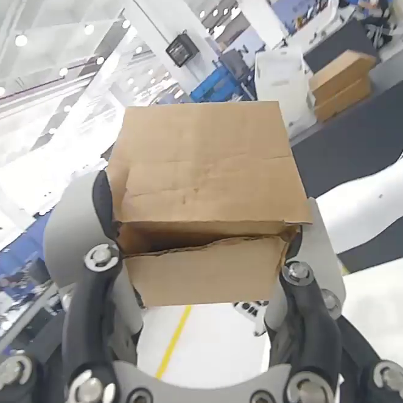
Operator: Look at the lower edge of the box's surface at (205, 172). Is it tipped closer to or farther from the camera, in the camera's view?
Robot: Closer
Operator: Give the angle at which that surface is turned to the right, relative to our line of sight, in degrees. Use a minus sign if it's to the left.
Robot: -2
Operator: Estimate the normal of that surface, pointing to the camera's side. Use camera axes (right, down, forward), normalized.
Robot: [-0.04, -0.62, -0.78]
